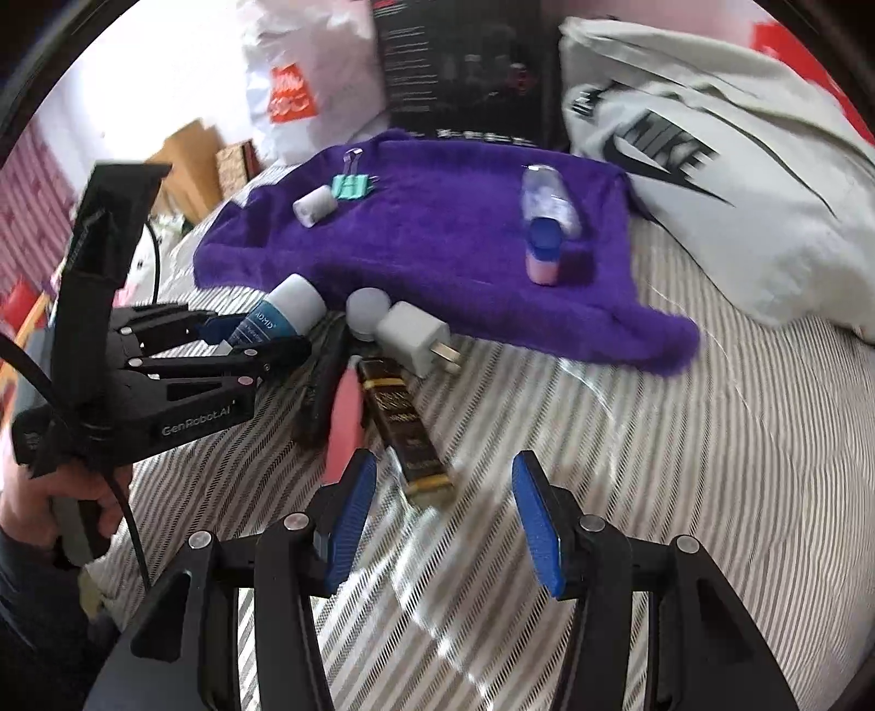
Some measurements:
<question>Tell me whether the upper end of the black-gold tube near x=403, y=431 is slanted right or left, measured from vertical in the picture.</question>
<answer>Left.</answer>
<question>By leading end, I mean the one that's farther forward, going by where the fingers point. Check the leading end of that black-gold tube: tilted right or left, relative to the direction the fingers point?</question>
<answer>Left.</answer>
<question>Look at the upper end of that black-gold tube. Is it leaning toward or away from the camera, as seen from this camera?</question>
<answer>Away from the camera.</answer>
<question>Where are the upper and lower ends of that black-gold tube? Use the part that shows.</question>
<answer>x=369, y=356 and x=440, y=506</answer>
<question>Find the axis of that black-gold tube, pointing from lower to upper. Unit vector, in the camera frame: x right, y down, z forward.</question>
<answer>(-0.43, -0.71, 0.55)</answer>
